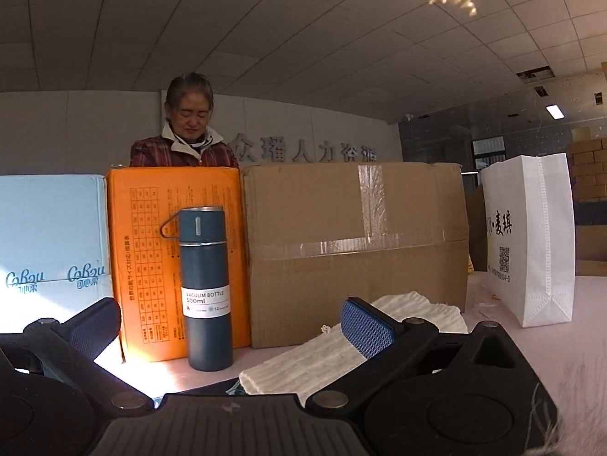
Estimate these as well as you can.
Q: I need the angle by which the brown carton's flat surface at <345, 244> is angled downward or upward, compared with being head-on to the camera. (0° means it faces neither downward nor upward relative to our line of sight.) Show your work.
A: Normal (right, down, forward): x=0.25, y=0.00, z=-0.97
Result: 3° downward
